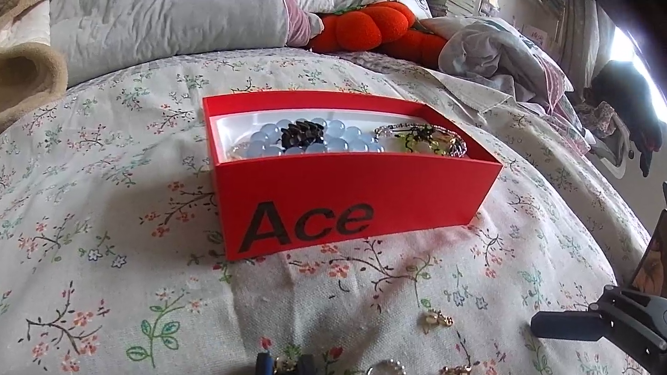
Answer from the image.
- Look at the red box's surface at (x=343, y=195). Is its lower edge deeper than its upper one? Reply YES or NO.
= YES
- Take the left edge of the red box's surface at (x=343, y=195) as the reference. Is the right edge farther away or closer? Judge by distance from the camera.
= farther away
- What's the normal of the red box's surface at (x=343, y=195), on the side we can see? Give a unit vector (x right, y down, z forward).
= (0.38, 0.58, -0.72)
